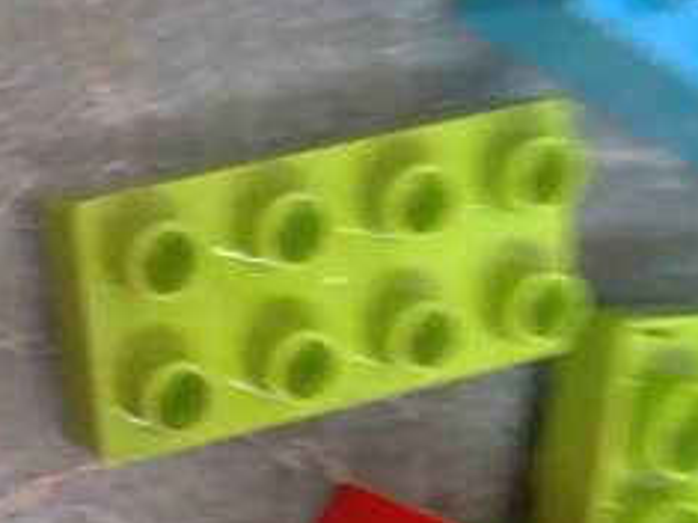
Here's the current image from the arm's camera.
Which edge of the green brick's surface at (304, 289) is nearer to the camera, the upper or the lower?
the upper edge

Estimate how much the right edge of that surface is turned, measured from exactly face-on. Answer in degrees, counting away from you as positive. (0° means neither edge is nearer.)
35

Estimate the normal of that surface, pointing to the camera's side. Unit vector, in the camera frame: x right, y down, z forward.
x=0.60, y=0.10, z=-0.80

